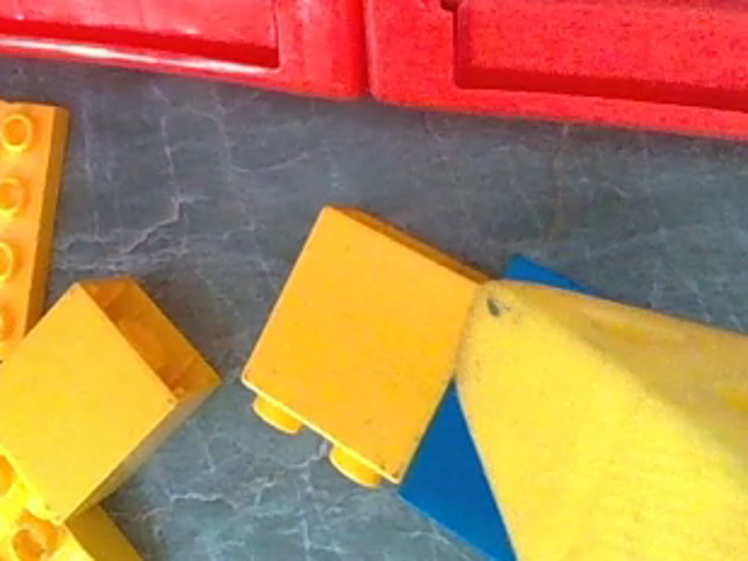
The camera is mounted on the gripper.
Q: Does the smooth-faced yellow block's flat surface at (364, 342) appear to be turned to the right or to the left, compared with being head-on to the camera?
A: To the left
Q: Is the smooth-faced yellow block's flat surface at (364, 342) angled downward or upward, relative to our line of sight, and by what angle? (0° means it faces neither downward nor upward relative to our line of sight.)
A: Downward by 6°
